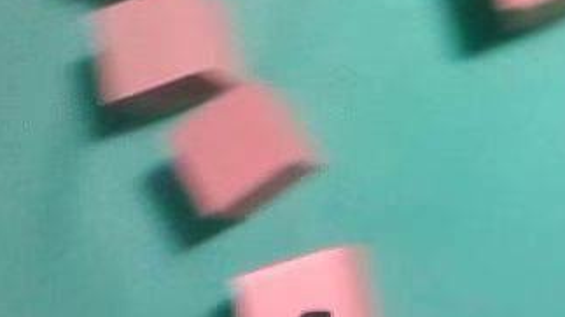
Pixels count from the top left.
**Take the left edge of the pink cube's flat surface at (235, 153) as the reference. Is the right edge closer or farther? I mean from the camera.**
closer

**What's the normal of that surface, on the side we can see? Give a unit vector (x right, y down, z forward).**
[-0.32, -0.09, -0.94]

